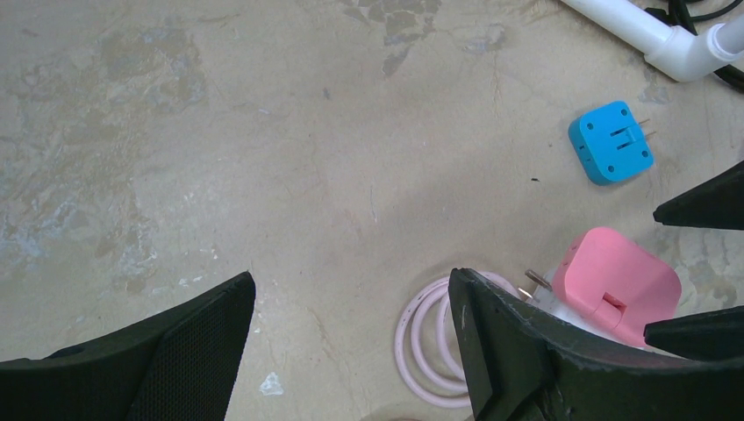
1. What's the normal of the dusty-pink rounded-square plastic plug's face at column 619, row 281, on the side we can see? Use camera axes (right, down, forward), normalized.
x=0.02, y=-0.32, z=-0.95
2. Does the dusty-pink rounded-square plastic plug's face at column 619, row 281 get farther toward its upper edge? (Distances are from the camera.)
yep
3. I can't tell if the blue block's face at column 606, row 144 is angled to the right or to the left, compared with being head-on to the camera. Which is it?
right
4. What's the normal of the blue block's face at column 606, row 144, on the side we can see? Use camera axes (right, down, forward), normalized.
x=0.09, y=-0.14, z=-0.99
